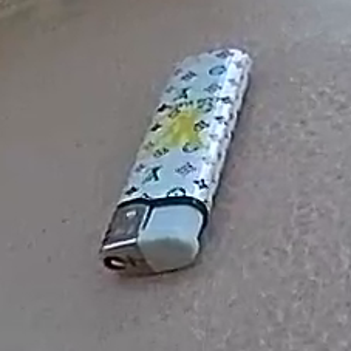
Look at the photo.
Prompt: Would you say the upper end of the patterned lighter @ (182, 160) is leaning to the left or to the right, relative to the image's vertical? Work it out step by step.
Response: Ends: upper (225, 44); lower (140, 279)
Result: right

